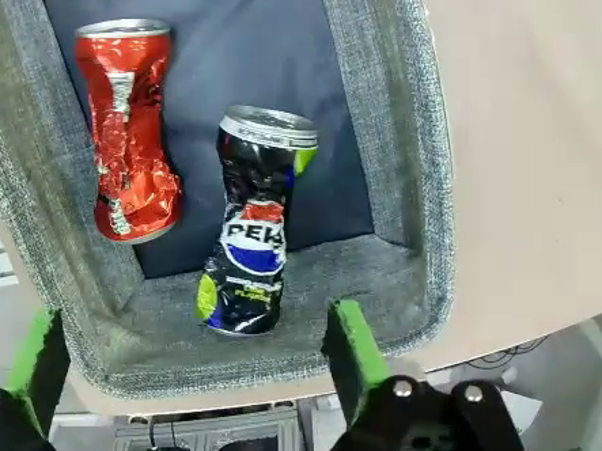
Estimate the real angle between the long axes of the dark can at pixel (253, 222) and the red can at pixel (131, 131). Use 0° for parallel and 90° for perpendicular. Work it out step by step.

Ends: upper (270, 109); lower (232, 335)
Axis, lower to upper (right, down, forward): (0.19, -0.89, -0.42)
Other ends: upper (120, 20); lower (143, 242)
Other axis, lower to upper: (0.06, -0.85, -0.52)
Result: 10°

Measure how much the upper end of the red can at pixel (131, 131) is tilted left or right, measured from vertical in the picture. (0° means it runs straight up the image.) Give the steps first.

Ends: upper (120, 20); lower (143, 242)
Result: 6° left

